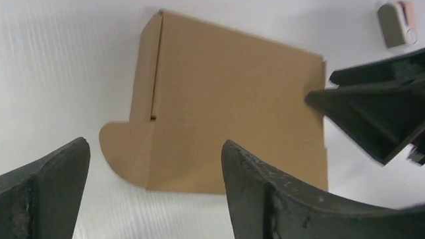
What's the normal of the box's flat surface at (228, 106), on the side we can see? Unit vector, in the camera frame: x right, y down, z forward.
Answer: [0.51, -0.11, -0.85]
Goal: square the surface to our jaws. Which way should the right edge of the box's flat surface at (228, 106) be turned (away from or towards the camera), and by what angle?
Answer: Turn it towards the camera by 21 degrees.
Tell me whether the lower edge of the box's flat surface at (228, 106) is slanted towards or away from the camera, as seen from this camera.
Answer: Towards.
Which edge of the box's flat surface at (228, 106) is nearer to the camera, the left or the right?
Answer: Left.
